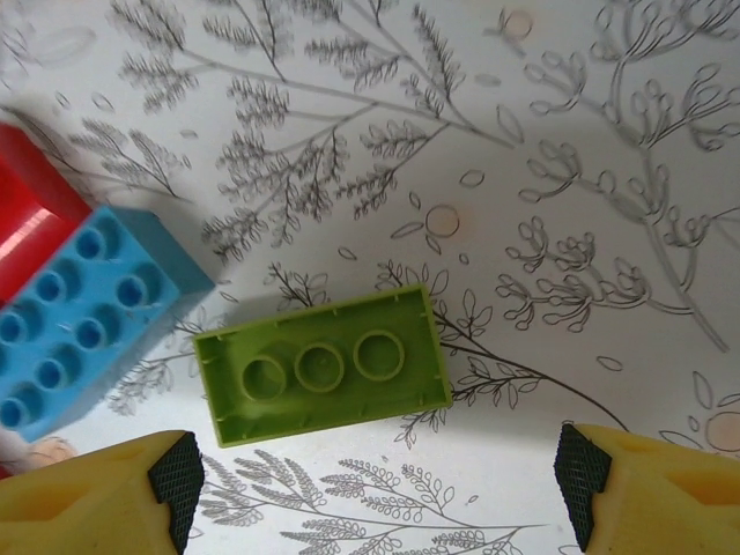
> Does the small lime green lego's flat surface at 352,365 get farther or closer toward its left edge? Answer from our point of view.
Farther.
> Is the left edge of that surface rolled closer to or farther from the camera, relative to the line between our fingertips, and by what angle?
6° farther.
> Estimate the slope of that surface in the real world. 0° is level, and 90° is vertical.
1°.
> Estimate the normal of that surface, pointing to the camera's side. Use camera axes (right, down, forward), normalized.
x=-0.12, y=0.06, z=-0.99
